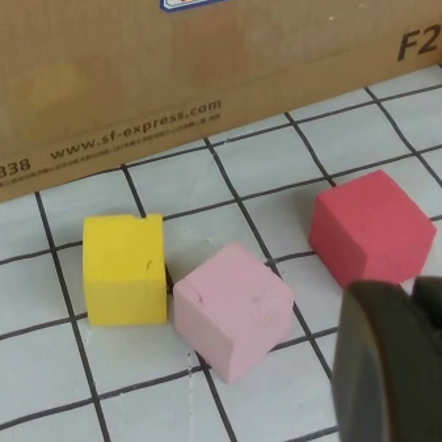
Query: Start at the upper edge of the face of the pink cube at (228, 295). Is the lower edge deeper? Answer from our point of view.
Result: no
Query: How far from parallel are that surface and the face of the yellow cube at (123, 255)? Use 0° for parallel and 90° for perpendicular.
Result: 0 degrees
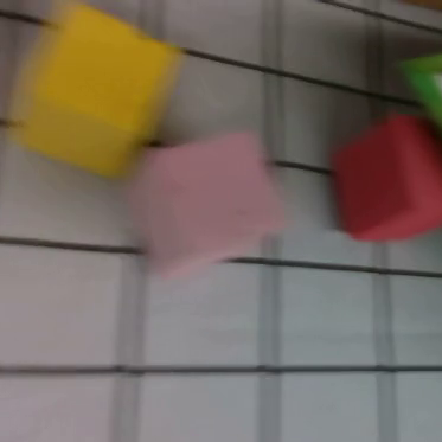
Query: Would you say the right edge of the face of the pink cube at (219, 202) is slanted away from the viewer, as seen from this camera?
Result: yes
